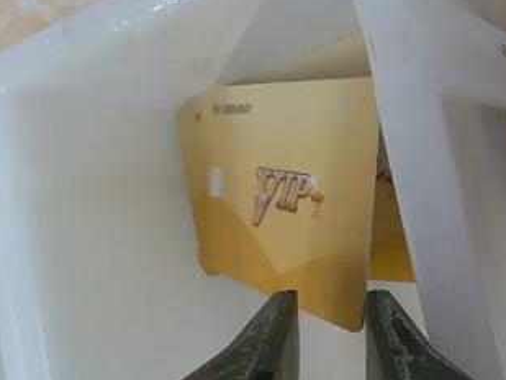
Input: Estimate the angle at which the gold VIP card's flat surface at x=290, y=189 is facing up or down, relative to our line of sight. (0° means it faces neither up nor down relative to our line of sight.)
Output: 3 deg up.
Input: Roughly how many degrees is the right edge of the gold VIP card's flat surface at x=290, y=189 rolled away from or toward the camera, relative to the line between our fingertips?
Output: 46 deg toward.
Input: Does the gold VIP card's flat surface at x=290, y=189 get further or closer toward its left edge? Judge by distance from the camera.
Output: Further.
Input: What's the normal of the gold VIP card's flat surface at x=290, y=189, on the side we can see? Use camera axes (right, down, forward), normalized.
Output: [-0.80, -0.03, -0.60]
